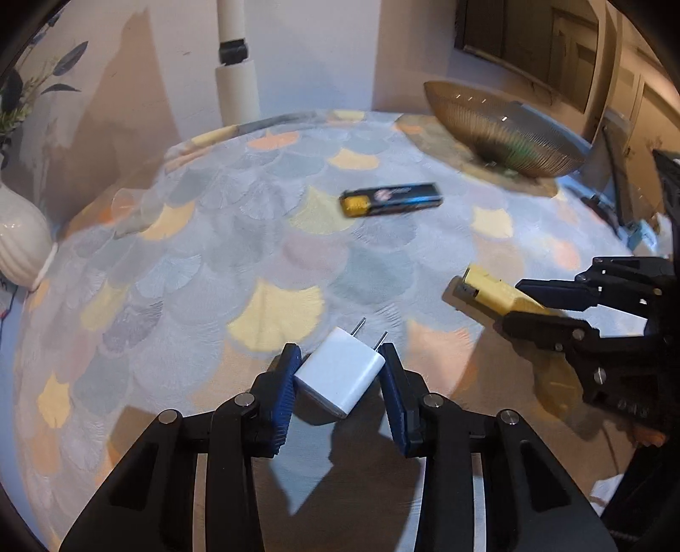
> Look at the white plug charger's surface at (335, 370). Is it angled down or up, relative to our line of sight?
Up.
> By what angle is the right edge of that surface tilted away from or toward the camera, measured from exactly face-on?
0 deg.
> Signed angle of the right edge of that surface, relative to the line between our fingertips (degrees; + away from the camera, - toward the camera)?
-1
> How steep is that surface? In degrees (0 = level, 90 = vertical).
2 deg.
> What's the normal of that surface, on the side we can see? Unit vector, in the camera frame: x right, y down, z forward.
x=0.01, y=-0.59, z=-0.81
